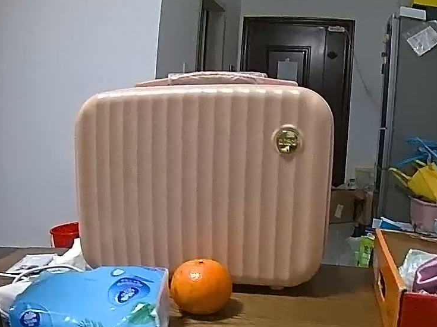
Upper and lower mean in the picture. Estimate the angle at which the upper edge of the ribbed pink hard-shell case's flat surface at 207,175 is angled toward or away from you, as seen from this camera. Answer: 6 degrees toward me
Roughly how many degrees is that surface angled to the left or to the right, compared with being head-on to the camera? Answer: 13 degrees to the left
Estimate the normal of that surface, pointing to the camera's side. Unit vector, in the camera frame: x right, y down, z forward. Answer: x=-0.21, y=0.08, z=-0.98
